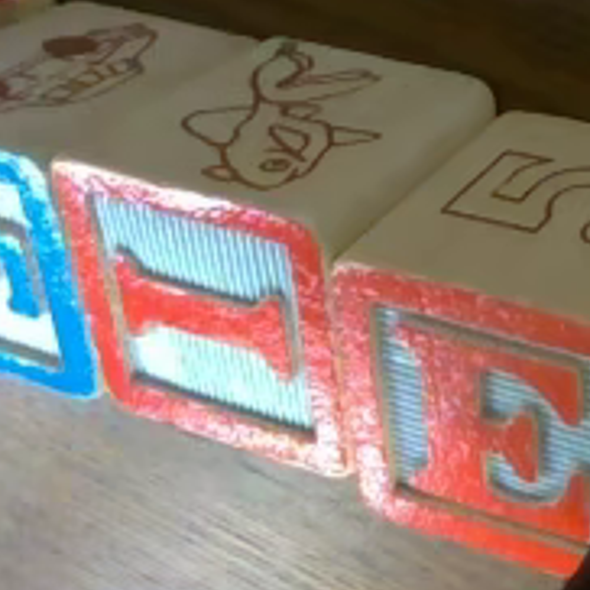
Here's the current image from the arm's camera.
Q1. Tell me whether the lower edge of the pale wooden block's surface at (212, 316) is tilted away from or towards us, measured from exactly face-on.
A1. away from us

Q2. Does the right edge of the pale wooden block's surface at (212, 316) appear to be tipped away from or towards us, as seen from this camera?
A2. towards us

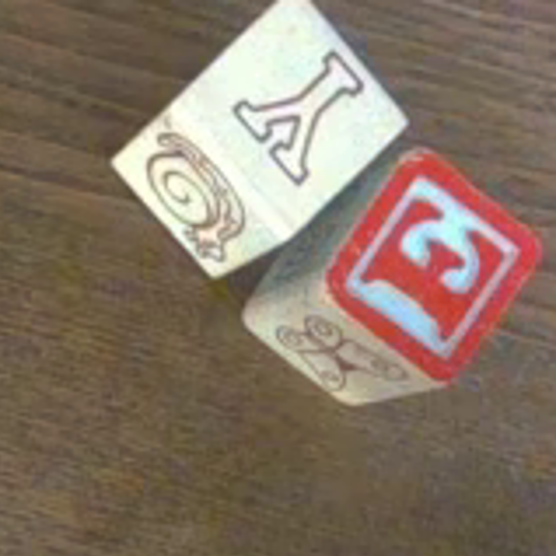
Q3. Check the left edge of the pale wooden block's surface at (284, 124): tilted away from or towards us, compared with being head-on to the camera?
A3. towards us

